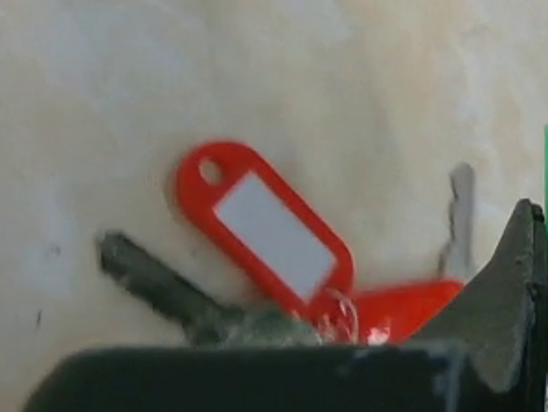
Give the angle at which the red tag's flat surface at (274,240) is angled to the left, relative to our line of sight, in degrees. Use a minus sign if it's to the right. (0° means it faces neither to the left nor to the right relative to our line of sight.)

-27

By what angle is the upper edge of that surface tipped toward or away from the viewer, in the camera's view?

Away from the viewer by 8 degrees

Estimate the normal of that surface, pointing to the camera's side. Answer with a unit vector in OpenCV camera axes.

[0.45, -0.17, -0.88]

